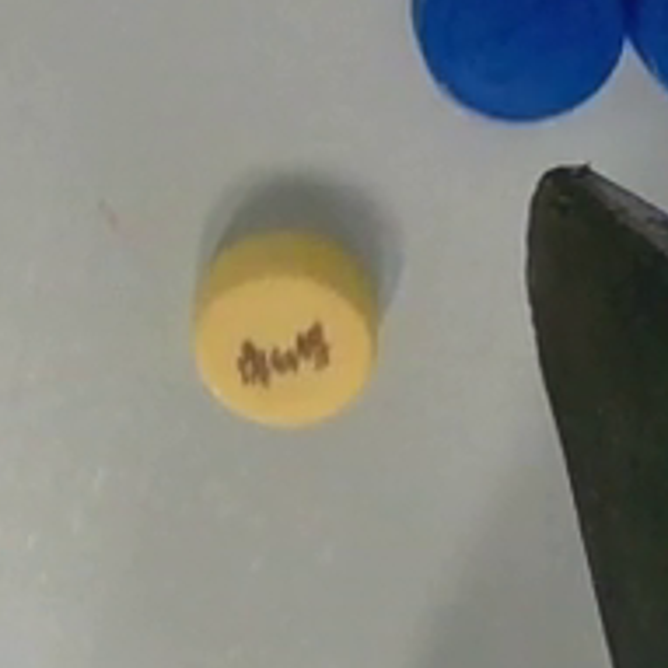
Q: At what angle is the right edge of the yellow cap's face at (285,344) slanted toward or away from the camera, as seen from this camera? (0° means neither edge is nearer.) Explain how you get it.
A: Normal (right, down, forward): x=-0.02, y=0.53, z=-0.85
Result: 4 deg toward the camera
